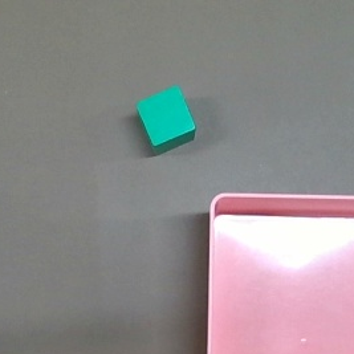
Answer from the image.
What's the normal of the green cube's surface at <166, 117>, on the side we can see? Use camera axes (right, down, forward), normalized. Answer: x=-0.05, y=-0.07, z=-1.00
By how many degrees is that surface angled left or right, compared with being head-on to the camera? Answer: Left by 4 degrees
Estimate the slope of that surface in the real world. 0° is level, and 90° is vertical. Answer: 5 degrees
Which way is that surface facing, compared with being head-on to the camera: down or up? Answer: Up
